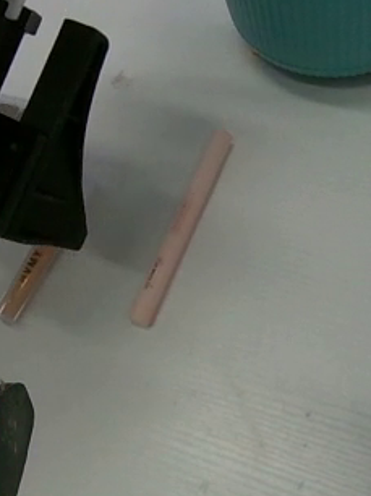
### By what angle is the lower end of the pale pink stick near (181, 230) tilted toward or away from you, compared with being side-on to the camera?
23° toward

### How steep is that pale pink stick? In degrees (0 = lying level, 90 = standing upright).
1°

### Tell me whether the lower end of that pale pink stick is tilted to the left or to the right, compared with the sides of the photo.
left

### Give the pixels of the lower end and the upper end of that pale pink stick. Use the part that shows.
(138, 325) and (226, 132)

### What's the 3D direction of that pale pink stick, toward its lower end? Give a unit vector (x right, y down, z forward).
x=-0.39, y=0.85, z=-0.36

